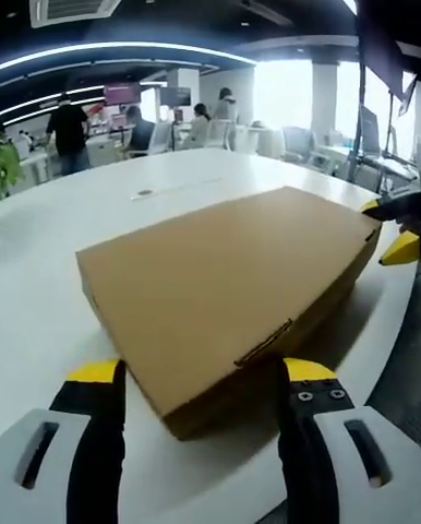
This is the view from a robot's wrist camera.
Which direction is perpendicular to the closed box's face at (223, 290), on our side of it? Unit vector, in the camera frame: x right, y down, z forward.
[0.02, -0.81, -0.58]
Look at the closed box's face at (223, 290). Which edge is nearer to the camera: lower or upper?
The lower edge.
